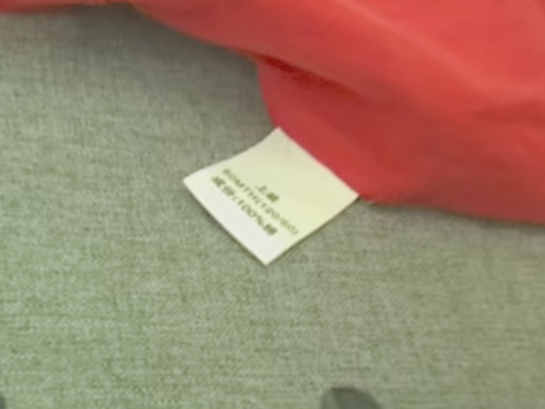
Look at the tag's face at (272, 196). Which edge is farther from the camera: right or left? Right.
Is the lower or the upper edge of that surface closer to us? Lower.
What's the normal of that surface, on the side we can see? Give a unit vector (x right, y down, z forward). [0.28, -0.64, -0.71]
